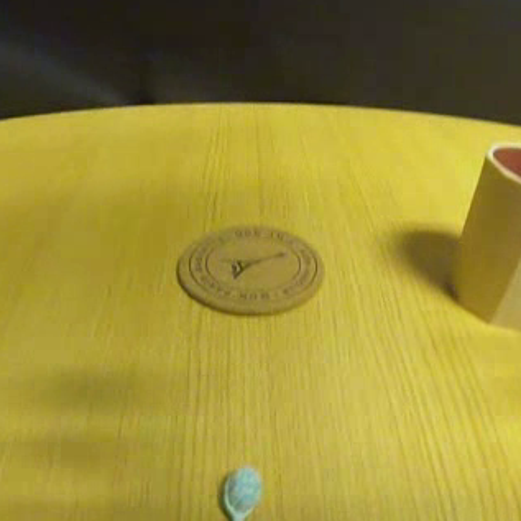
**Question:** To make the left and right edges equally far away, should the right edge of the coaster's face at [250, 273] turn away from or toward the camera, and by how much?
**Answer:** Turn it toward the camera by 1°

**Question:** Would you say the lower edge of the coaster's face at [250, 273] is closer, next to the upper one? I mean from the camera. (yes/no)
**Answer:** Yes

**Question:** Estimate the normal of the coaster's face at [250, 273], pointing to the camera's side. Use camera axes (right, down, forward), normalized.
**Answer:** [0.03, -0.79, -0.61]

